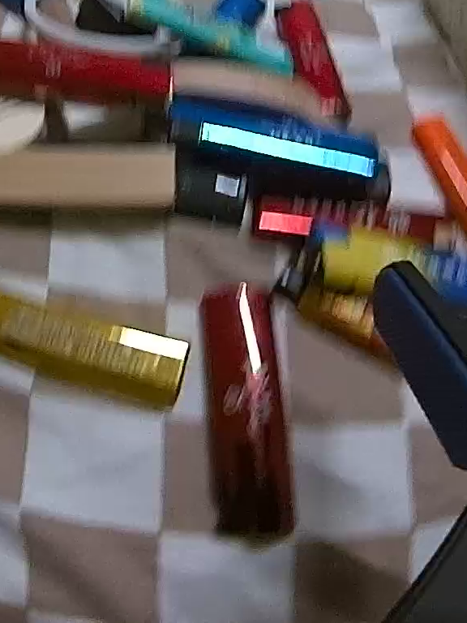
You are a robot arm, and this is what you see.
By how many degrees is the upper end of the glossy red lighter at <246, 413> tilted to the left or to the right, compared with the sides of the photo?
To the left by 5 degrees
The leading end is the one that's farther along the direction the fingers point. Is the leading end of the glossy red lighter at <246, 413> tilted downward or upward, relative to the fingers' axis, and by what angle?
Upward by 42 degrees
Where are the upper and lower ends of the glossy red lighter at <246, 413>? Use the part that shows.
<233, 284> and <256, 539>
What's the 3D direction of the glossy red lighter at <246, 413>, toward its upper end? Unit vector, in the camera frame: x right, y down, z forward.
x=-0.11, y=-0.98, z=0.18
